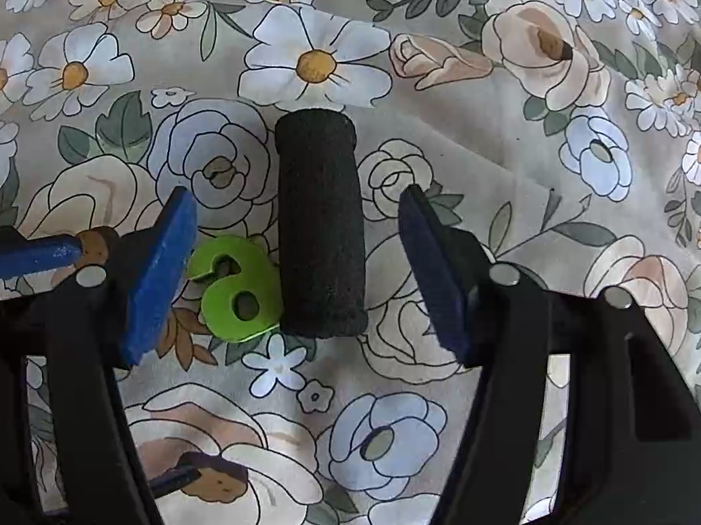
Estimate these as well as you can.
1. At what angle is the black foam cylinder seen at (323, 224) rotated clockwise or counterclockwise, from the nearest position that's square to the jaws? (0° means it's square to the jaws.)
Counterclockwise by 4 deg.
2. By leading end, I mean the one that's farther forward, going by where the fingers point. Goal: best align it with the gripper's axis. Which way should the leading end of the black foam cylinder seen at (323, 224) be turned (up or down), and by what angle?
Turn it down by 48 deg.
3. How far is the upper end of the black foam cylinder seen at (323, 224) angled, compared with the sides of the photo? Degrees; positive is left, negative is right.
4
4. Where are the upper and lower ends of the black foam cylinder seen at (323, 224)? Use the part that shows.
(314, 108) and (330, 339)
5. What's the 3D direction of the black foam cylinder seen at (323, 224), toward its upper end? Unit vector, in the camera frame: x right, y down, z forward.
[-0.08, -0.99, 0.06]
